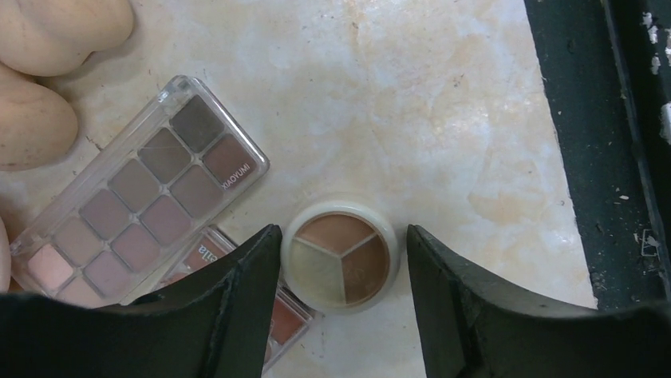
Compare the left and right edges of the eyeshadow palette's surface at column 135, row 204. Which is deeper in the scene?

the left edge

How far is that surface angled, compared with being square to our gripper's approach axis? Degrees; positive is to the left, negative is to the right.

7

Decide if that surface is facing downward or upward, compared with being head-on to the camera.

downward

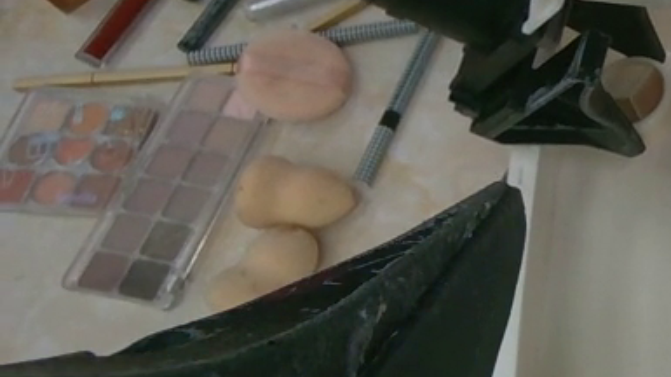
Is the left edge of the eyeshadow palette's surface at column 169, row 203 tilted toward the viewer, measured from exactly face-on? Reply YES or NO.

NO

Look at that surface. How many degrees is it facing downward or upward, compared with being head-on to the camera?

upward by 23°

